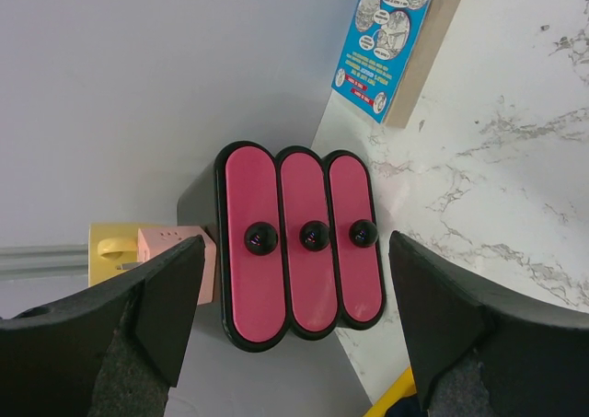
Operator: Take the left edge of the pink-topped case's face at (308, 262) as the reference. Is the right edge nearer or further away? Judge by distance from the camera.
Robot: Further away.
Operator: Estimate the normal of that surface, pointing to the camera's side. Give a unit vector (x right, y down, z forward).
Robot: (0.48, -0.18, -0.86)
